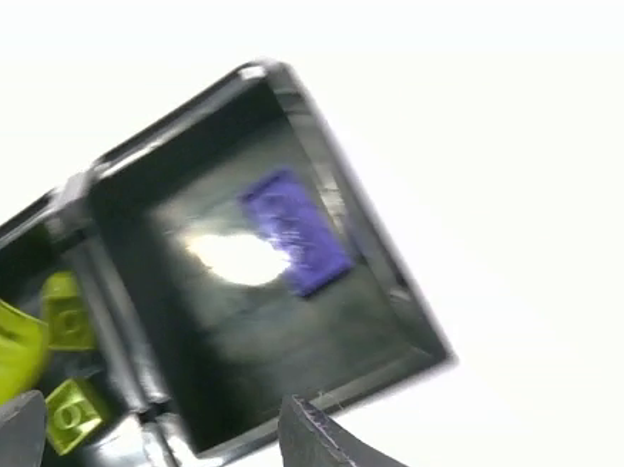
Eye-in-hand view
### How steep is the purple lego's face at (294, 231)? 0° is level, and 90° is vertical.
5 degrees.

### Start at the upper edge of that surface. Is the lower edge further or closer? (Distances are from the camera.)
Closer.

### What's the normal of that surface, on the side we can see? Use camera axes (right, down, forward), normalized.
[-0.17, -0.23, -0.96]

